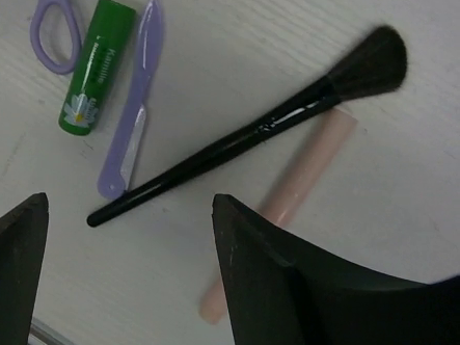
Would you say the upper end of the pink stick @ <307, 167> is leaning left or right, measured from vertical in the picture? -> right
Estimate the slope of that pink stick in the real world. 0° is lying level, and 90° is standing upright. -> 1 degree
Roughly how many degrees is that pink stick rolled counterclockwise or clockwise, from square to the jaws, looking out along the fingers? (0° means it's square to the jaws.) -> clockwise by 30 degrees
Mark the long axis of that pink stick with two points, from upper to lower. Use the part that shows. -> <345, 110> and <271, 222>
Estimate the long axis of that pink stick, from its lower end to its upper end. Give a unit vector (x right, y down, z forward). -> (0.50, -0.83, -0.23)
